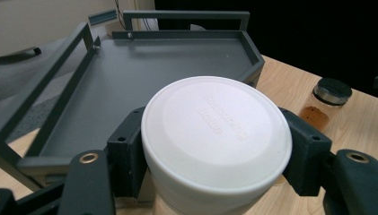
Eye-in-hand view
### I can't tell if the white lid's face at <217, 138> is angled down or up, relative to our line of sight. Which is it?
Up.

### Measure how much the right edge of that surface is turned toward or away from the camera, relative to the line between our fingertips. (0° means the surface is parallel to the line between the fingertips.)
3 deg away.

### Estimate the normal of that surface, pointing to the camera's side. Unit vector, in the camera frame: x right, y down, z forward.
[0.06, -0.69, -0.72]

